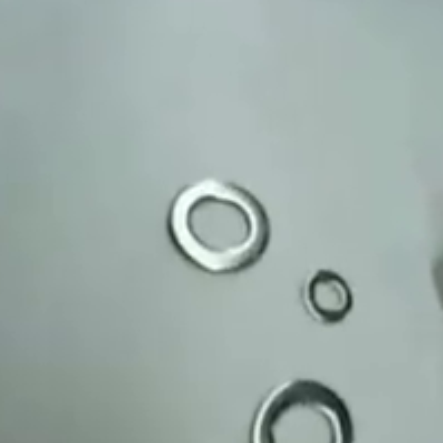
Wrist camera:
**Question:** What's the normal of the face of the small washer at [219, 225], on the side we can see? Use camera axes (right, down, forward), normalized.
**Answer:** x=0.21, y=-0.50, z=-0.84

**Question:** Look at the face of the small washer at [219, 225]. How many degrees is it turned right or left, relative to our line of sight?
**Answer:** 13 degrees right

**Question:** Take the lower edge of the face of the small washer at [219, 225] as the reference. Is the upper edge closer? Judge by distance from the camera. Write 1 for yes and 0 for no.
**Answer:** 0

